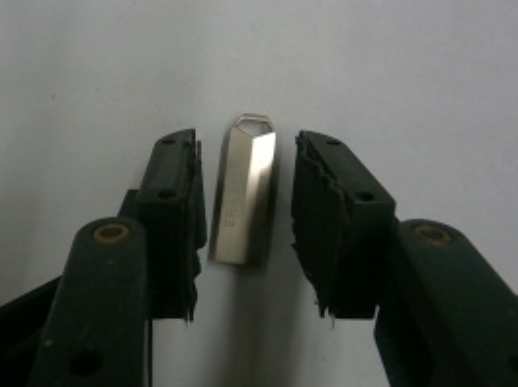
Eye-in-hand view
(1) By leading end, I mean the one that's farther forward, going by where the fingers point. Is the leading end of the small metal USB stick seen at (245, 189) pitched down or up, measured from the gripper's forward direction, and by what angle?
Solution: up by 62°
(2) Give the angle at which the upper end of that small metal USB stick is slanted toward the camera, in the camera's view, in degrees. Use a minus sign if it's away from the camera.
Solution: -6
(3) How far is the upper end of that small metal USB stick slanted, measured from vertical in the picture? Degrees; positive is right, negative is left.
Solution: 6
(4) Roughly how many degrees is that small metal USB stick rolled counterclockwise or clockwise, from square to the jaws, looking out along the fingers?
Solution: clockwise by 7°
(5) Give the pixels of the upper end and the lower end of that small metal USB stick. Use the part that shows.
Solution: (252, 115) and (237, 265)
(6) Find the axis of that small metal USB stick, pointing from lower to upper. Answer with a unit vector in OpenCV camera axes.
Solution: x=0.10, y=-0.99, z=0.10
